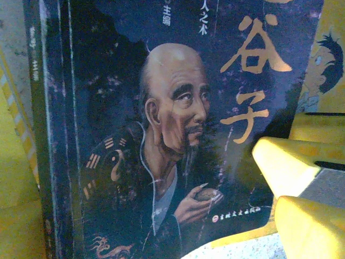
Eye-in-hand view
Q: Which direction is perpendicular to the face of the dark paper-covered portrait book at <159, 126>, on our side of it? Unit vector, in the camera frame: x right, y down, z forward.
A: (0.48, 0.19, -0.86)
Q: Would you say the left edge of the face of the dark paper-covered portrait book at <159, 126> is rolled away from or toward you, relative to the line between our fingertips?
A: toward me
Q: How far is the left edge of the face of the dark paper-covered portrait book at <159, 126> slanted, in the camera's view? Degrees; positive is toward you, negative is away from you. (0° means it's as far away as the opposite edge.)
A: 26
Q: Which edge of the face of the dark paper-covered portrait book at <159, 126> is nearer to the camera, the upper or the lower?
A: the upper edge
